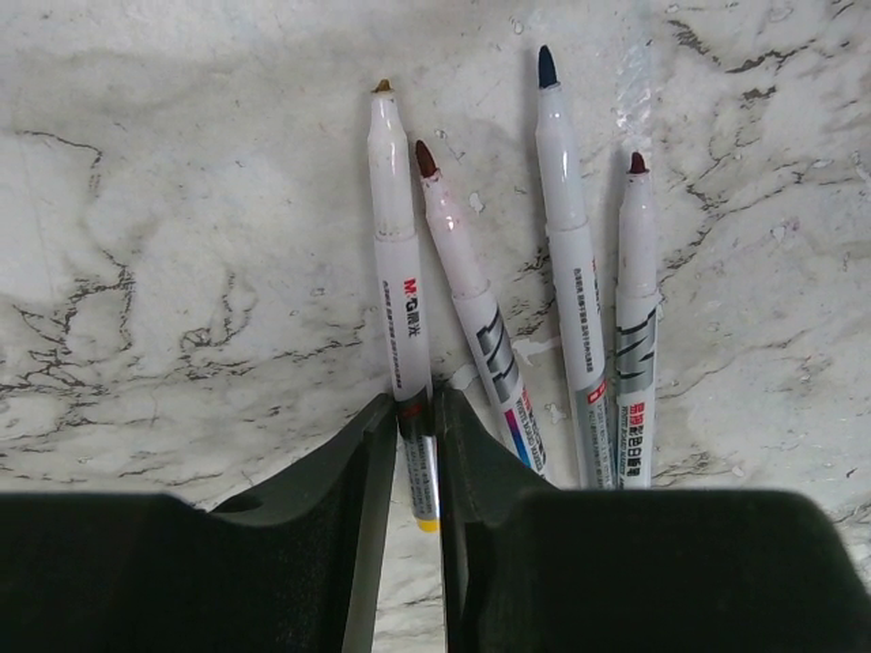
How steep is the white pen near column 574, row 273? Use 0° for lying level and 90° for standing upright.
3 deg

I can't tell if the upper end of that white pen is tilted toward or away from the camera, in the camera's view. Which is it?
toward

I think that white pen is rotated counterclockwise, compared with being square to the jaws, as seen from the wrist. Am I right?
yes

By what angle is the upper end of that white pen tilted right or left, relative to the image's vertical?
7 deg left

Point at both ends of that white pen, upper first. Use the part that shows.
column 545, row 46 and column 599, row 488

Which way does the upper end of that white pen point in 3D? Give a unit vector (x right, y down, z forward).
x=-0.24, y=-0.83, z=-0.50

